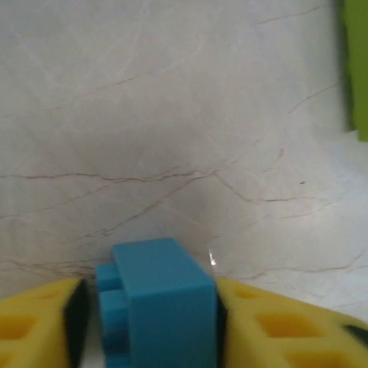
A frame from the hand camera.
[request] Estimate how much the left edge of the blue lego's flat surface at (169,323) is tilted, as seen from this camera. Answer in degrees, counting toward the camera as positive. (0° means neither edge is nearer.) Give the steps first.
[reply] Normal (right, down, forward): x=0.31, y=0.15, z=-0.94
Result: 18
